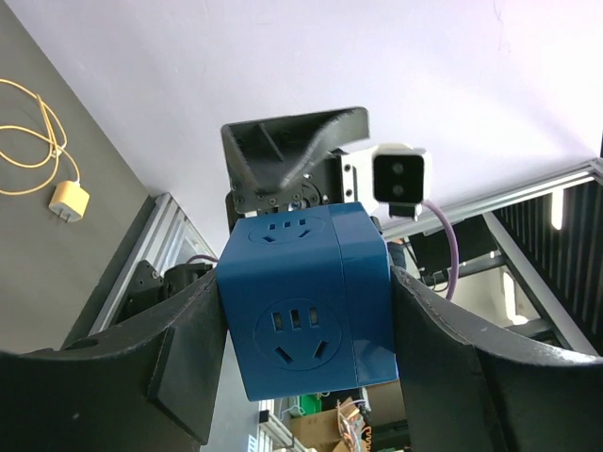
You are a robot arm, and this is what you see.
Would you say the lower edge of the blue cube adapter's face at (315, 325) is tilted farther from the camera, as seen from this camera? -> yes
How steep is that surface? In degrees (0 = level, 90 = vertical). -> 86 degrees
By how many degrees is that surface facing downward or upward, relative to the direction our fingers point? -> upward by 33 degrees
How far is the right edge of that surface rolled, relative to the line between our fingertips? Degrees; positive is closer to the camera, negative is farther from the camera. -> 0
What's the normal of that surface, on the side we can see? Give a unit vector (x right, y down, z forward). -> x=-0.03, y=0.30, z=-0.95
